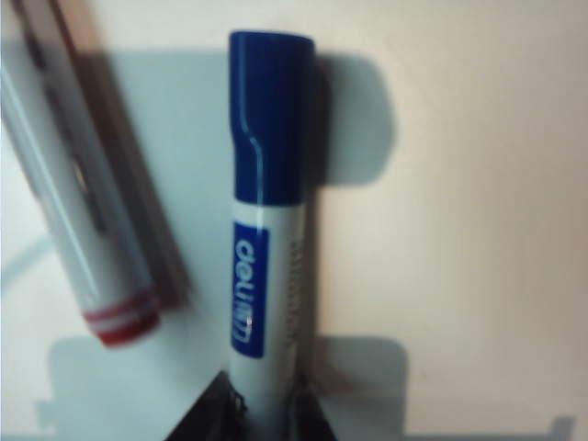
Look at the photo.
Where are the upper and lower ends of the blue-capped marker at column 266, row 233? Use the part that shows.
column 275, row 33 and column 256, row 440
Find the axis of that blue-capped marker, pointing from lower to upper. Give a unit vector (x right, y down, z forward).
x=0.06, y=-0.97, z=-0.24
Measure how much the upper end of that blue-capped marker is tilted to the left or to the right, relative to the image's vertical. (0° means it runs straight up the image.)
3° to the right
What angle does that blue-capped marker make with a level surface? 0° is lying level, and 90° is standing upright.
1°
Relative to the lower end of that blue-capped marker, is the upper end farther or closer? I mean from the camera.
closer
